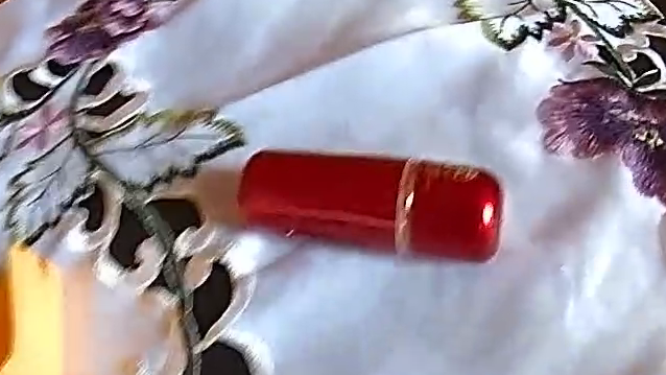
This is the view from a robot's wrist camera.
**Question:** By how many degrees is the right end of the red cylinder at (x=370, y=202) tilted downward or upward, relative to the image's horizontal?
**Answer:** Down by 8°

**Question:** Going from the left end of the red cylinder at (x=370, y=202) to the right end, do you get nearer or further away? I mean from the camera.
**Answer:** Nearer

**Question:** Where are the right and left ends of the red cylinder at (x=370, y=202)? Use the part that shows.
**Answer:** (x=500, y=224) and (x=238, y=187)

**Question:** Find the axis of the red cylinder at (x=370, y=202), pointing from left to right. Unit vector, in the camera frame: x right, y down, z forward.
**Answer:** [0.93, 0.10, -0.35]

